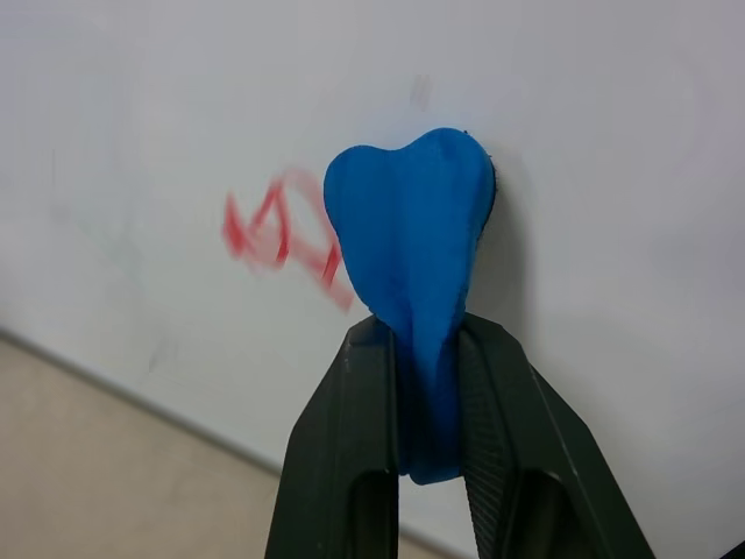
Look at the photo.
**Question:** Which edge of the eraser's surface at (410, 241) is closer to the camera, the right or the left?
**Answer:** Right.

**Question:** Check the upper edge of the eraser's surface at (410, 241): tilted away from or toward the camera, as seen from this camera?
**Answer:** Away.

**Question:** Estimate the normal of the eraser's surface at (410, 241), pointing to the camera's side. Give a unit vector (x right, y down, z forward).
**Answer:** [-0.34, -0.12, -0.93]

